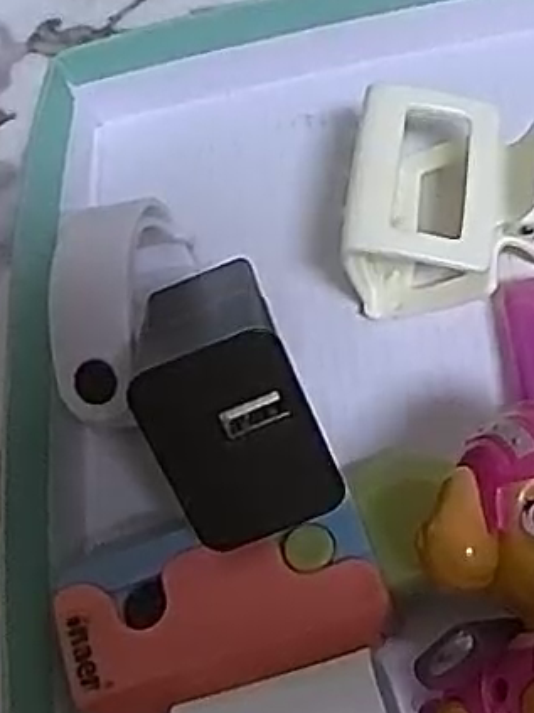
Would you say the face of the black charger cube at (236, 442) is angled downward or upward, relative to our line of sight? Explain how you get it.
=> Normal (right, down, forward): (0.06, 0.40, -0.92)
Result: Downward
